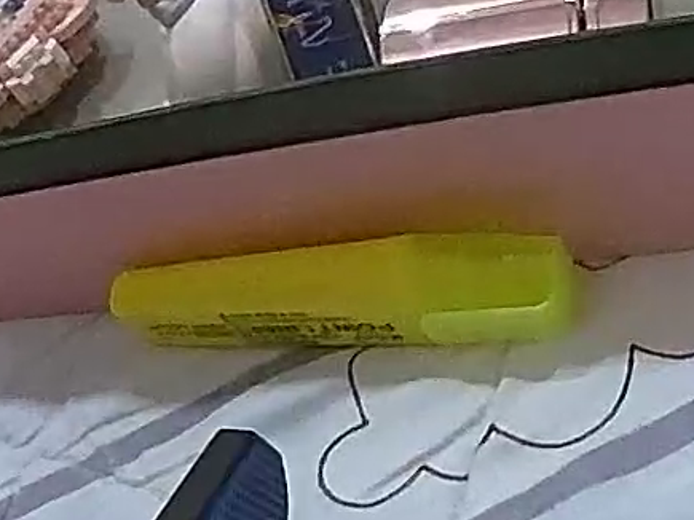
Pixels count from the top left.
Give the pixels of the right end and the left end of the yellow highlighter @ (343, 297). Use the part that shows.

(581, 285) and (107, 306)

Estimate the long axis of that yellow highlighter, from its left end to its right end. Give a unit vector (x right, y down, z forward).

x=0.90, y=-0.06, z=-0.43

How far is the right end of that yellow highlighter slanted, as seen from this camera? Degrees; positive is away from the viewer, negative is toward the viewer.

-27

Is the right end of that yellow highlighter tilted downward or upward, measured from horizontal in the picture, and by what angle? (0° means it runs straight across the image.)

3 deg up.

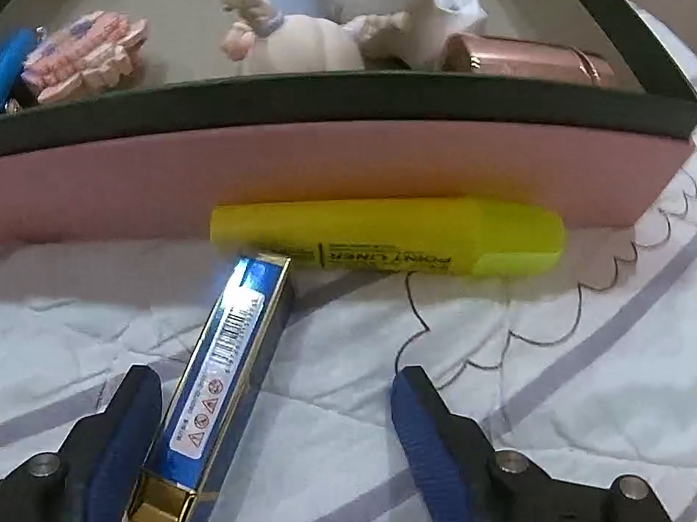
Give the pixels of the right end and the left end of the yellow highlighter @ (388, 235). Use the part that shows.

(564, 246) and (210, 227)

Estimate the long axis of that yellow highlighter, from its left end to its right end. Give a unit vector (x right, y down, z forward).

x=1.00, y=0.05, z=0.04

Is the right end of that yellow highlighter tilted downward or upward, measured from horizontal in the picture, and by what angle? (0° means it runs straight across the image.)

3 deg down.

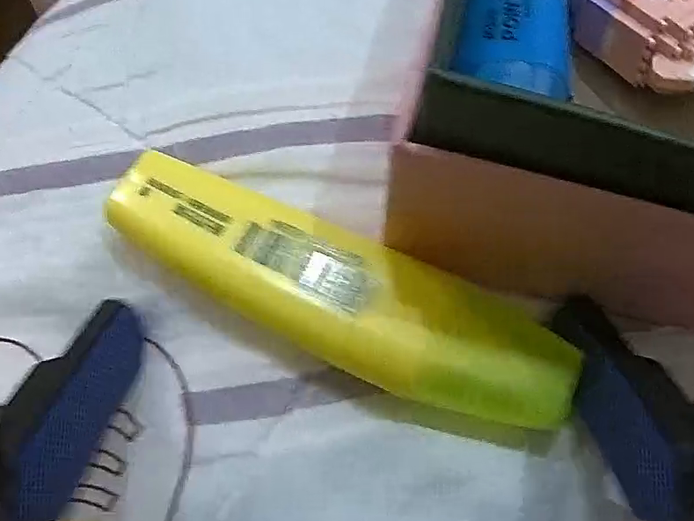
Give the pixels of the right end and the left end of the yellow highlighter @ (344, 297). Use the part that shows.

(574, 401) and (121, 174)

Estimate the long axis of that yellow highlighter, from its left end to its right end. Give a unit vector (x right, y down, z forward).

x=0.88, y=0.43, z=-0.19

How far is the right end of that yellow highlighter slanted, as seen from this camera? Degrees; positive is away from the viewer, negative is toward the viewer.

-12

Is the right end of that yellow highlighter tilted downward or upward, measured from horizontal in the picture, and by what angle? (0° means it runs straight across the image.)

27 deg down.

